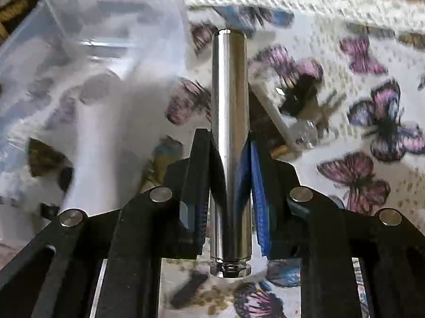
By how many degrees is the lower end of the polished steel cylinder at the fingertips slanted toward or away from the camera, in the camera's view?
toward by 6 degrees
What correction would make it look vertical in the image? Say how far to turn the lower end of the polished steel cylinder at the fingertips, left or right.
0 degrees
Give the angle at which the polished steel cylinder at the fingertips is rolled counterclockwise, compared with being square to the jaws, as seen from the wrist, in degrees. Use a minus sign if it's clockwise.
0
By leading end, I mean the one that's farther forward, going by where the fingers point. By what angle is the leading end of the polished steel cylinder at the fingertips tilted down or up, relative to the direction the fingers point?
up by 53 degrees
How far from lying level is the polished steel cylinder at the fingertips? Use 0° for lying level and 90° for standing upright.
22 degrees
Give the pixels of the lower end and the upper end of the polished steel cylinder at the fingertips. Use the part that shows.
<232, 277> and <230, 28>
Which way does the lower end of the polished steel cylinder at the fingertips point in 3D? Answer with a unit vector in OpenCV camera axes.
(-0.01, 1.00, -0.07)
